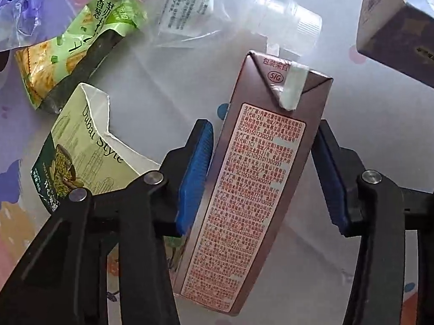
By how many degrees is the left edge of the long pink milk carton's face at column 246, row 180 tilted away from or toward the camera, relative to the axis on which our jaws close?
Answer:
away by 3 degrees
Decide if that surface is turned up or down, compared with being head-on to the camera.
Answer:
down
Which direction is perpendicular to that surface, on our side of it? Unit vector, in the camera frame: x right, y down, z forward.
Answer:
(-0.20, 0.18, -0.96)
